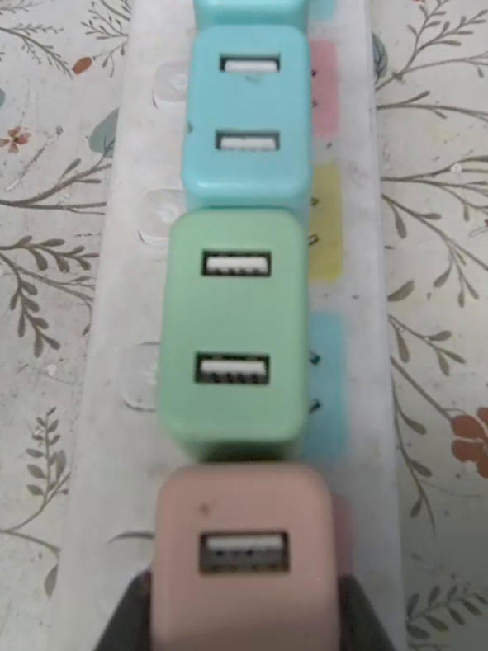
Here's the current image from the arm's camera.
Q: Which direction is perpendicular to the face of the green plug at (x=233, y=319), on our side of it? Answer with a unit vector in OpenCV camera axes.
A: (-0.02, -0.38, -0.92)
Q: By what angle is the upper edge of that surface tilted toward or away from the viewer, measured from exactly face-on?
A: 23 degrees away
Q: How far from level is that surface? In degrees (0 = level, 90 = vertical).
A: 5 degrees
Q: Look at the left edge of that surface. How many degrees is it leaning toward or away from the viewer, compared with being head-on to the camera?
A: 2 degrees away
